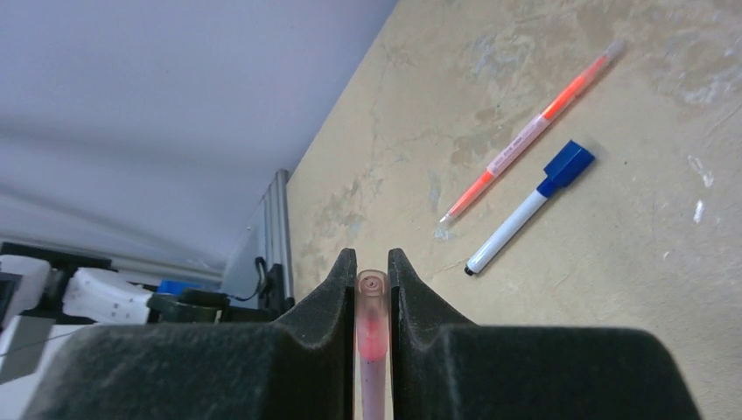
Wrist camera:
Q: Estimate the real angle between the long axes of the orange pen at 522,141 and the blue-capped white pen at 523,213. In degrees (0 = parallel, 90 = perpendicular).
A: 5°.
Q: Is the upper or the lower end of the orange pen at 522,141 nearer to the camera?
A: The upper end.
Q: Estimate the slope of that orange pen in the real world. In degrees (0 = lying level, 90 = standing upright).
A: 0°.
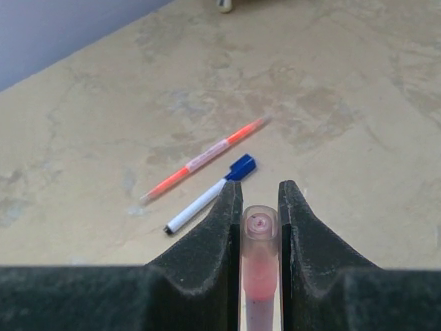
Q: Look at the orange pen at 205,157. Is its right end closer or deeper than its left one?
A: Deeper.
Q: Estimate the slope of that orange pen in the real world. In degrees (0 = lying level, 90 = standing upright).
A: 0°.
